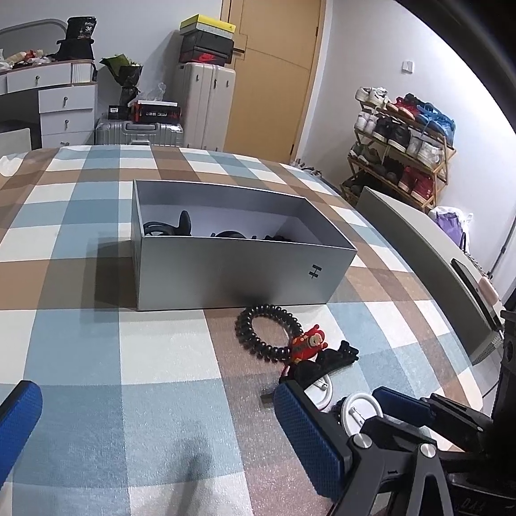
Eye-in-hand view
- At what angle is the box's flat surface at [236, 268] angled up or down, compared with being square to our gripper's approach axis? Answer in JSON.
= {"direction": "down", "degrees": 32}
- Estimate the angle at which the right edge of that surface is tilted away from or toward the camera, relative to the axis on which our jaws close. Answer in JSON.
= {"direction": "away", "degrees": 7}
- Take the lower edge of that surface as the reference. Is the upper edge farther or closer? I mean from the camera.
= Closer
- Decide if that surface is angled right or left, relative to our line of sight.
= Right
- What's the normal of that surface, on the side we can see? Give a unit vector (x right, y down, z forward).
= [0.38, 0.61, -0.70]
